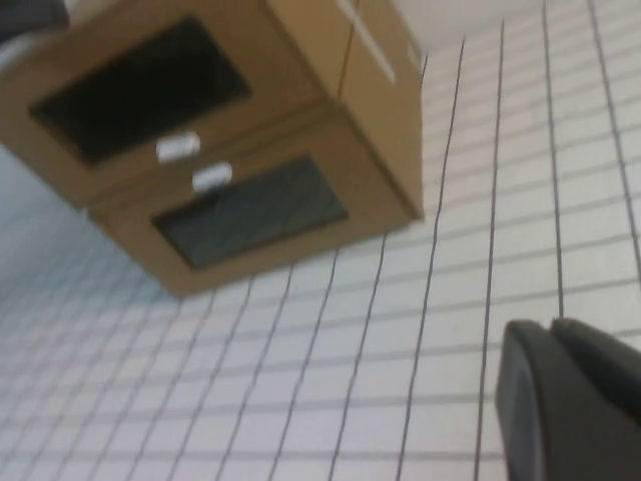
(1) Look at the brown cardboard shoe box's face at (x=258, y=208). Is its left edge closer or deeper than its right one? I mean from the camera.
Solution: Deeper.
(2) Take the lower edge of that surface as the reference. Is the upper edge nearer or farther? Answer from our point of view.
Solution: Nearer.
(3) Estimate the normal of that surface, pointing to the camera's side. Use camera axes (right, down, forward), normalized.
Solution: (-0.13, 0.70, -0.70)
